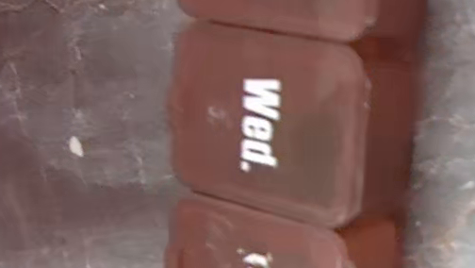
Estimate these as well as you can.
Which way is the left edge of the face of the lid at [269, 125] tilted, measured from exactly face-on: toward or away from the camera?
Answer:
Away from the camera
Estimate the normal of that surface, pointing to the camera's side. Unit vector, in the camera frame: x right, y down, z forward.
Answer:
[-0.65, 0.10, -0.75]
